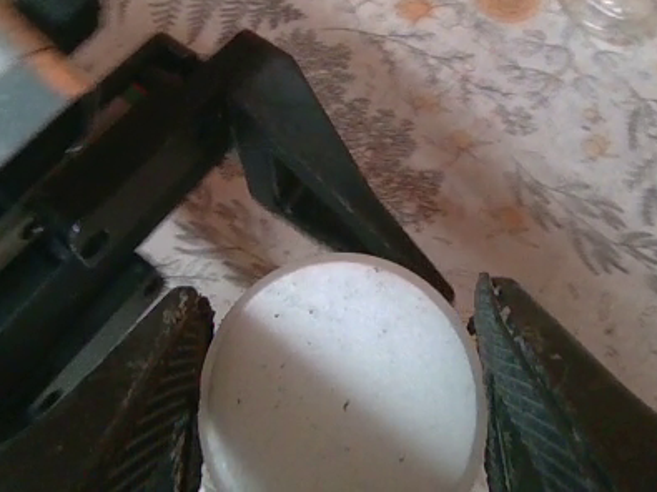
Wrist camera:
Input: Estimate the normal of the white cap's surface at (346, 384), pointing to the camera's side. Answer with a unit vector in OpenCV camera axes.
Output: [-0.05, -0.26, -0.96]
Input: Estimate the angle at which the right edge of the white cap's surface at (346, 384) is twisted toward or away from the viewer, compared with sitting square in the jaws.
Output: 2 deg toward the viewer
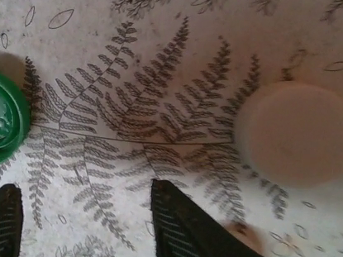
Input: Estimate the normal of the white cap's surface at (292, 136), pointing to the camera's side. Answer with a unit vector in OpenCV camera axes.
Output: [0.15, 0.20, -0.97]
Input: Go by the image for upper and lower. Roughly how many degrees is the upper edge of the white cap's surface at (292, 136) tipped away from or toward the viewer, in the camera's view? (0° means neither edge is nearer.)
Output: 13 deg toward the viewer
